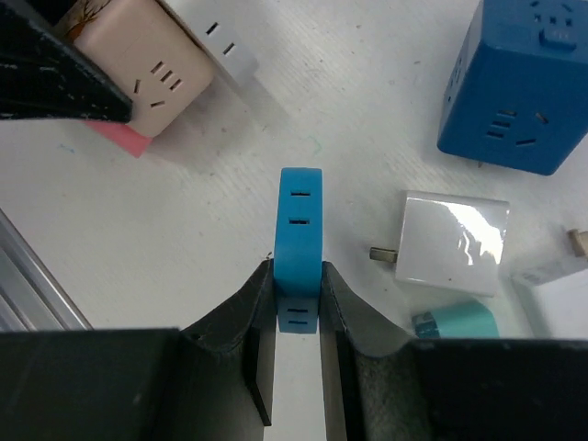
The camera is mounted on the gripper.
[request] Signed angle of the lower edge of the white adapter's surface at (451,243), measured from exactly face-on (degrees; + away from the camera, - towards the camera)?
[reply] 7
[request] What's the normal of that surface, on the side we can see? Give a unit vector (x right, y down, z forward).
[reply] x=-0.22, y=0.06, z=-0.97
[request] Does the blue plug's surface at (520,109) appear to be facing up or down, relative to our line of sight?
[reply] down
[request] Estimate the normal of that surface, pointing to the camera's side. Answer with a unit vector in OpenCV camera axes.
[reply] x=-0.33, y=0.75, z=-0.58
